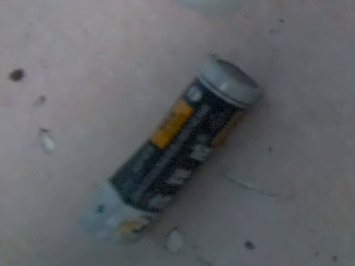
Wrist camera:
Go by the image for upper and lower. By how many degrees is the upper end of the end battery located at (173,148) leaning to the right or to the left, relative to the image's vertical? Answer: 40° to the right
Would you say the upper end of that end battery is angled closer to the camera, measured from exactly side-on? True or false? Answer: true
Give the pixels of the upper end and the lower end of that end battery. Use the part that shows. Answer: (240,69) and (98,237)
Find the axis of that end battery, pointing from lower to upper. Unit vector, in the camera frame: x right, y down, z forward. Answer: [0.51, -0.75, -0.42]
